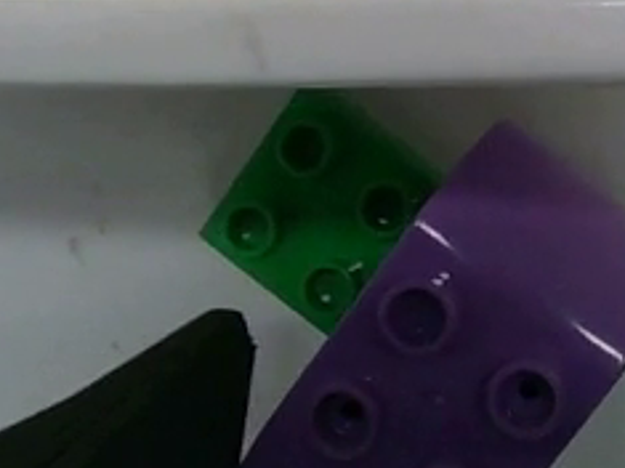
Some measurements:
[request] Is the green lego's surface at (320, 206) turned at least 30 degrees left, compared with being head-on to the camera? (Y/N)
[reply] N
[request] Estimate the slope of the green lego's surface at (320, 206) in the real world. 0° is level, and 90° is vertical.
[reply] 2 degrees
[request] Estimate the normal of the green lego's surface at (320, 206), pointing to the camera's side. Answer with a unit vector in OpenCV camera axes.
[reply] (-0.30, 0.15, -0.94)
